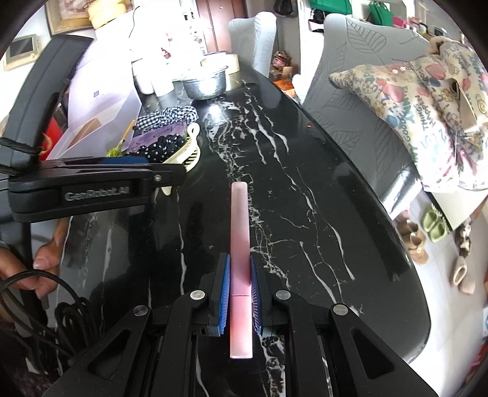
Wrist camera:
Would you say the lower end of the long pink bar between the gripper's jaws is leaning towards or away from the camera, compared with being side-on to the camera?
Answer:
towards
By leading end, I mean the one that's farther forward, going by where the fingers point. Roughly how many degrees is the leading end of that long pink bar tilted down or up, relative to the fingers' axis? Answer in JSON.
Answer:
{"direction": "up", "degrees": 41}
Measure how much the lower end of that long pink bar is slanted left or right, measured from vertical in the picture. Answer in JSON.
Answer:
{"direction": "right", "degrees": 1}
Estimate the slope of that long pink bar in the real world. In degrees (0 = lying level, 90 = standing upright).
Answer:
1 degree
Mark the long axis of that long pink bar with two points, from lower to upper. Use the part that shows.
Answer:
241,358 and 239,182
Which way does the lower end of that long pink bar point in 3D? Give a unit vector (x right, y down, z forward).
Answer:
x=0.03, y=0.80, z=-0.60
